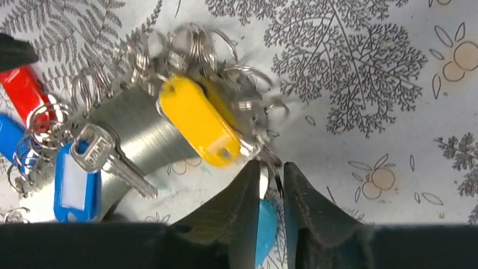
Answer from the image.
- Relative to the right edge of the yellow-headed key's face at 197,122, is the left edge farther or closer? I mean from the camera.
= farther
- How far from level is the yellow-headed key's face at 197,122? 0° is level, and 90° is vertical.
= 2°
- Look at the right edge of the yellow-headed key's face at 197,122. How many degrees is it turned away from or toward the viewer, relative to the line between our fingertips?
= 14° toward the viewer
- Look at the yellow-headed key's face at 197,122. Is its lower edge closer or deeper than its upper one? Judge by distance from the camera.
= deeper
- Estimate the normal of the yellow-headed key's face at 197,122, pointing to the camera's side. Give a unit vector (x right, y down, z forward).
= [-0.35, 0.17, -0.92]
